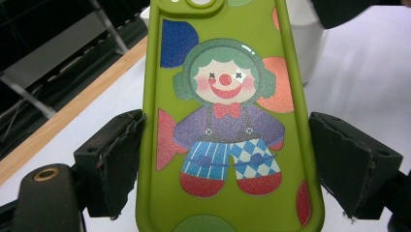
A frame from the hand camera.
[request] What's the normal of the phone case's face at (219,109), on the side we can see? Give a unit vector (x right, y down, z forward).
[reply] x=0.03, y=-0.28, z=-0.96
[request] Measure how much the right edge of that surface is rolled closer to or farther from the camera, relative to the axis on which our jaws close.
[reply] 1 deg farther
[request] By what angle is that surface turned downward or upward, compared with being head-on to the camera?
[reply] 18 deg up
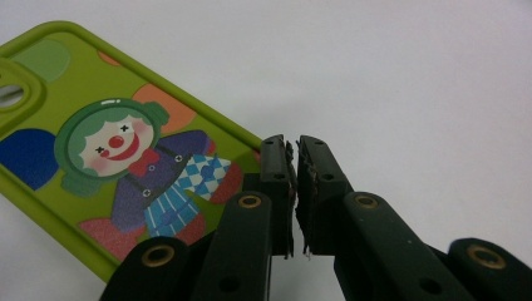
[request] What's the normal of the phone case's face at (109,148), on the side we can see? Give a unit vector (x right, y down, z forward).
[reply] x=0.10, y=-0.46, z=-0.88
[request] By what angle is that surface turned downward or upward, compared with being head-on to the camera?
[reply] 30 deg up
